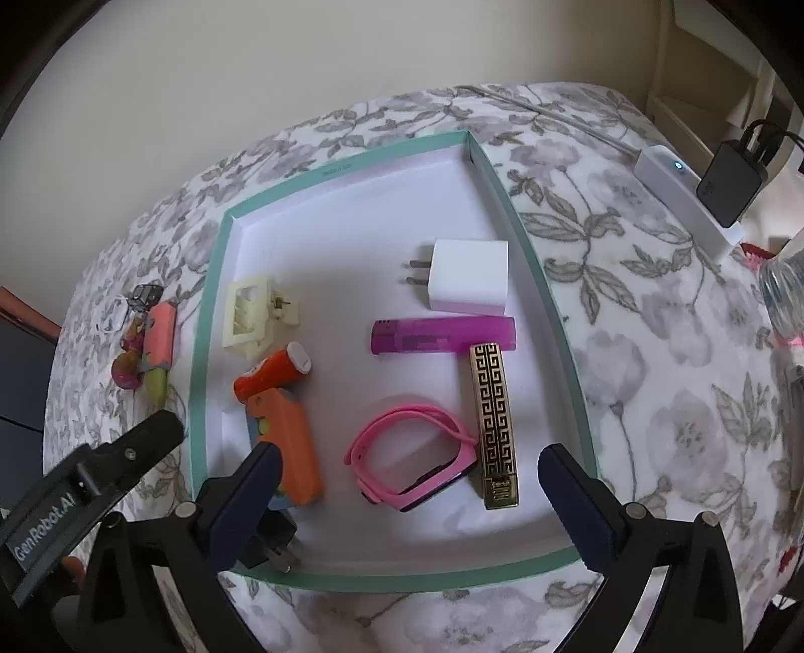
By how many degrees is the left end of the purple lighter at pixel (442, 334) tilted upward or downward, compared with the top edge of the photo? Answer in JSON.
{"direction": "down", "degrees": 5}
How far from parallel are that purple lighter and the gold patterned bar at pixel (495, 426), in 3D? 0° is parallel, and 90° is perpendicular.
86 degrees
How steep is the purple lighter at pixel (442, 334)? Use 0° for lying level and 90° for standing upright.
2 degrees
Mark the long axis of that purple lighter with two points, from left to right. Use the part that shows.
(369, 341) and (515, 328)
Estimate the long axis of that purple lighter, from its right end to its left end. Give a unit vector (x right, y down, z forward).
(-0.96, 0.10, 0.25)
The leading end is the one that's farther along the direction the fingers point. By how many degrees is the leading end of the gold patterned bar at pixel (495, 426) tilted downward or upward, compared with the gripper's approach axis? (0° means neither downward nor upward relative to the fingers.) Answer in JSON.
{"direction": "up", "degrees": 57}
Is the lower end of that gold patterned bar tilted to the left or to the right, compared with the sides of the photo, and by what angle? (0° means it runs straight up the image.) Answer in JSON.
{"direction": "right", "degrees": 6}
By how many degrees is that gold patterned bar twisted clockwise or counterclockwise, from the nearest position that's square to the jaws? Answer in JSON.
{"direction": "CCW", "degrees": 4}
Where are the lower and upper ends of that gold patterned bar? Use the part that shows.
(502, 509) and (485, 343)
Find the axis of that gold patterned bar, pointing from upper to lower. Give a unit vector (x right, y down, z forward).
(0.05, 0.92, -0.40)
